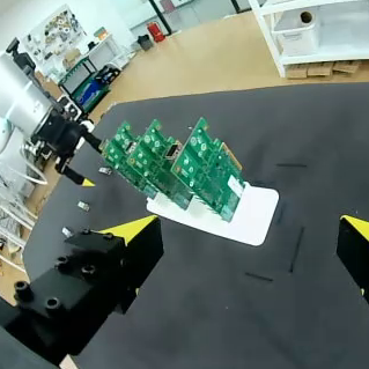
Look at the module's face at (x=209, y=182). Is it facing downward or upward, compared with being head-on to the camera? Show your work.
Normal (right, down, forward): [0.70, 0.17, -0.70]
Result: Down.
